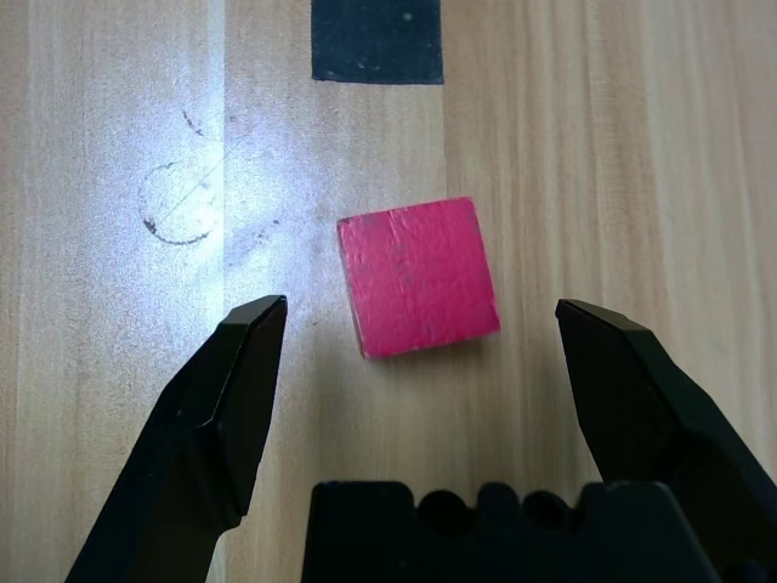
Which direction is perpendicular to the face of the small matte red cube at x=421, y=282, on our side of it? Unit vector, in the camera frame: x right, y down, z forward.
(0.07, -0.10, -0.99)
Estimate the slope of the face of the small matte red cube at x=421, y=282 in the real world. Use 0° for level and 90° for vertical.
1°
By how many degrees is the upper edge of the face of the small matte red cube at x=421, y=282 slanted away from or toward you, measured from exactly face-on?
away from me by 7°
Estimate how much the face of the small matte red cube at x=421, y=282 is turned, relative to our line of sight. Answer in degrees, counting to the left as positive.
-8
